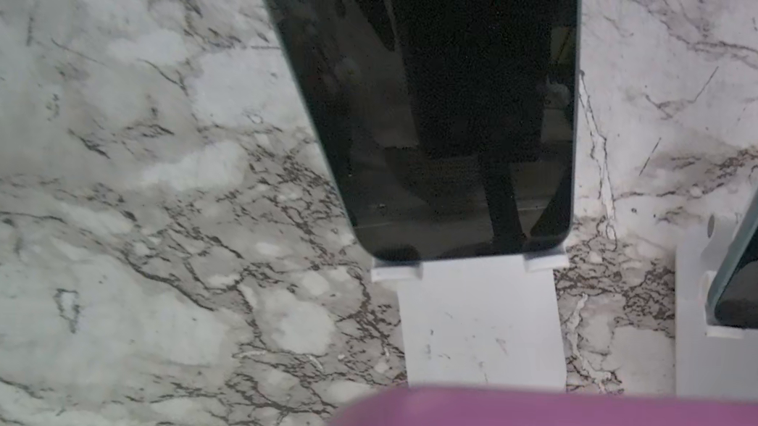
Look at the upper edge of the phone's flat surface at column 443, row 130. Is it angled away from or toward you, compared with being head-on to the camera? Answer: Toward.
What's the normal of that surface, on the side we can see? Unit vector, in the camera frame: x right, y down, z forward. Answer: x=-0.05, y=0.59, z=-0.81
